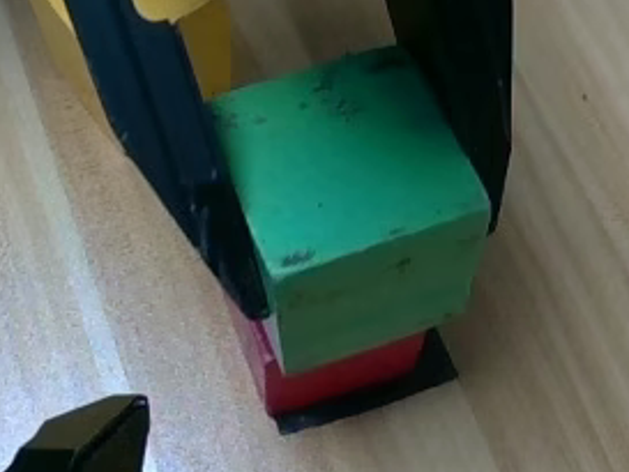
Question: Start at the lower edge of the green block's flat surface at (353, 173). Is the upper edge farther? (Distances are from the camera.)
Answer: Yes.

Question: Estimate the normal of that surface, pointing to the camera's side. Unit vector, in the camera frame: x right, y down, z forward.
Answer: (-0.01, -0.55, -0.83)

